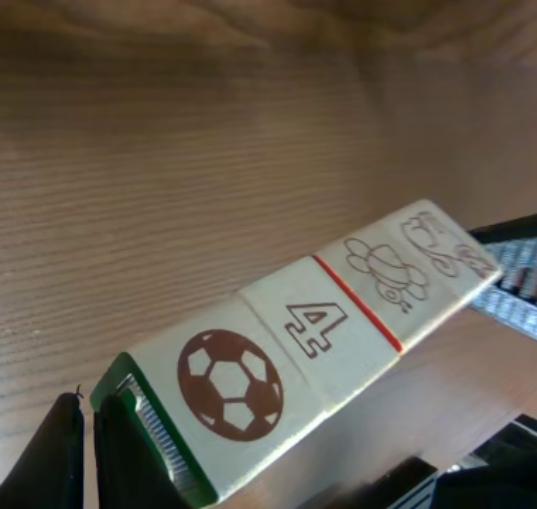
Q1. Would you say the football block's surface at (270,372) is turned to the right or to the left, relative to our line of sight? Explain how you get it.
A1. Normal (right, down, forward): x=0.51, y=-0.57, z=-0.64
Result: right

